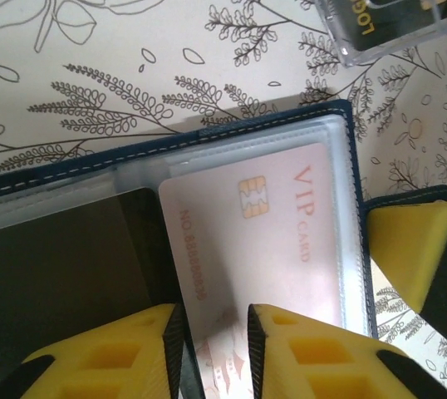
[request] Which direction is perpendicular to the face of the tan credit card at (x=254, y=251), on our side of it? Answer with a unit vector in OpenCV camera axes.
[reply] (0.43, 0.15, -0.89)
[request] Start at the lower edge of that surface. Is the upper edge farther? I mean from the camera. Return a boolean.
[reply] false
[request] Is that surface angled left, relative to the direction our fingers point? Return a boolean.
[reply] false
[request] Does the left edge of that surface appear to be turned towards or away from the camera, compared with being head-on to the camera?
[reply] towards
